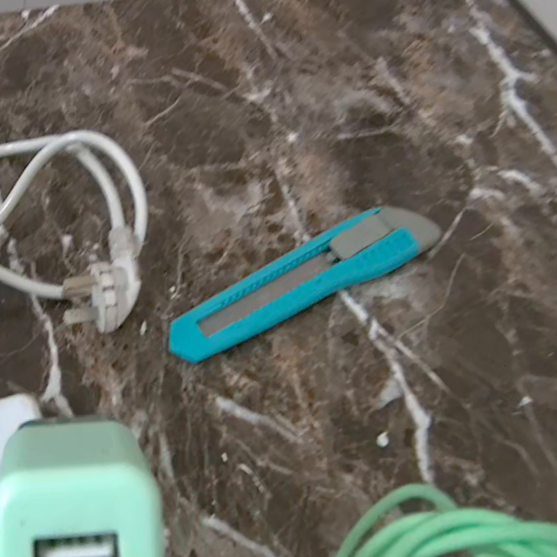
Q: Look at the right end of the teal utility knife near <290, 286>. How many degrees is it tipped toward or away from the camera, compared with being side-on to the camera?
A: 29 deg away from the camera.
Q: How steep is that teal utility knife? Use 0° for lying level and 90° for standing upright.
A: 3 deg.
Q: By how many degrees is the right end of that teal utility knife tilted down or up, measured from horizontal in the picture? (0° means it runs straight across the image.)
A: 28 deg up.
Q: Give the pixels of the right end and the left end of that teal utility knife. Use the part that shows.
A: <429, 211> and <171, 350>
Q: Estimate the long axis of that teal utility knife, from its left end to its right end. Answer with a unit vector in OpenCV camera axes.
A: (0.79, -0.41, 0.45)
